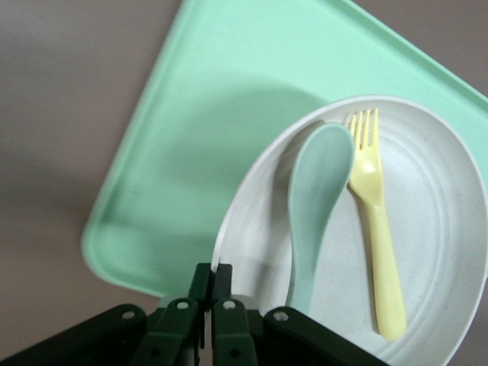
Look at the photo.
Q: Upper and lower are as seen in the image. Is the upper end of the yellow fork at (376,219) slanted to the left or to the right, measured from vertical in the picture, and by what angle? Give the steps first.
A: Ends: upper (358,112); lower (395,340)
Result: 9° left
